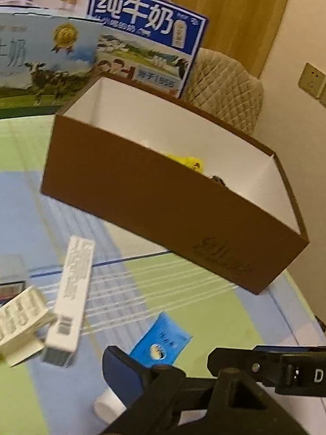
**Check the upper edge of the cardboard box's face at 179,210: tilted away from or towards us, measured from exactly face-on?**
Towards

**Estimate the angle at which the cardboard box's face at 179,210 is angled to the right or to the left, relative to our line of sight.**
Left by 6 degrees

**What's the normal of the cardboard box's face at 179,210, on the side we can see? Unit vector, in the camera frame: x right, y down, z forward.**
(-0.13, 0.60, -0.79)

